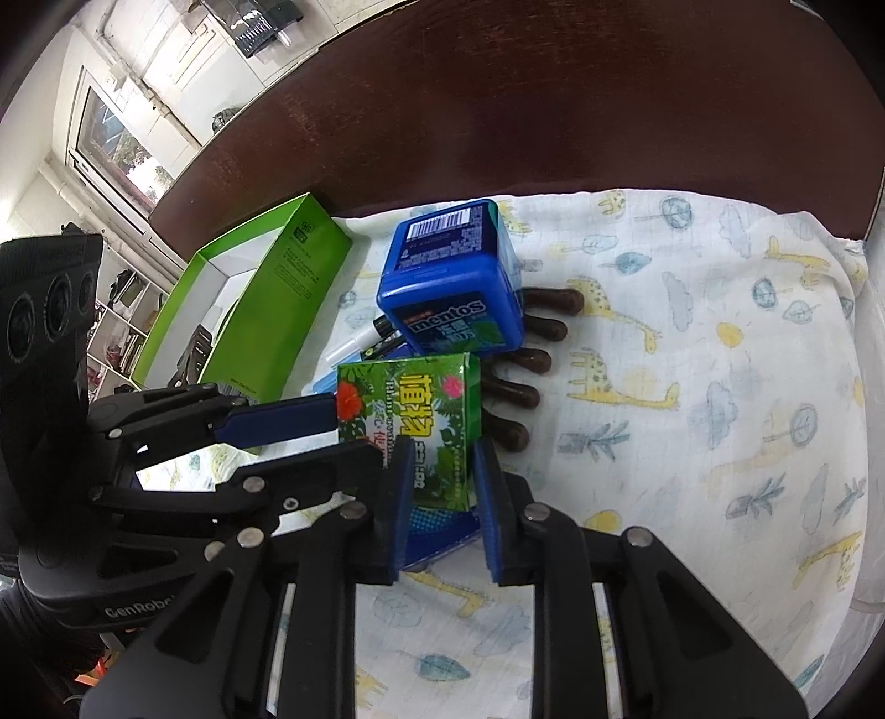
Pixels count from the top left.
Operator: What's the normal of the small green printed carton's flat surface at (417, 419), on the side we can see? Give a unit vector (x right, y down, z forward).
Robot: (-0.38, -0.09, -0.92)
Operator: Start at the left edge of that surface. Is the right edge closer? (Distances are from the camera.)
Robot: Yes.
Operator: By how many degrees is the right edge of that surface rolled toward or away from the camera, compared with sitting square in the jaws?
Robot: Toward by 22 degrees.
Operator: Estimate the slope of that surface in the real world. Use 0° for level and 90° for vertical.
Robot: 22 degrees.
